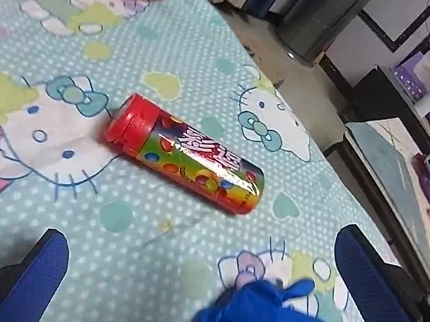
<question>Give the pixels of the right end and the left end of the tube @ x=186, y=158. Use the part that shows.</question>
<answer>x=259, y=202 and x=114, y=113</answer>
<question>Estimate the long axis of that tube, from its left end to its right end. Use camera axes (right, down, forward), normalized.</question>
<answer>x=0.82, y=0.51, z=0.25</answer>
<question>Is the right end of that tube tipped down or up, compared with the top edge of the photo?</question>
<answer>down</answer>
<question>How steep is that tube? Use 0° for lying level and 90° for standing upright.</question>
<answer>1°</answer>
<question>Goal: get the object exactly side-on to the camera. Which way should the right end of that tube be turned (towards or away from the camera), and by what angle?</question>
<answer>turn it towards the camera by 11°</answer>
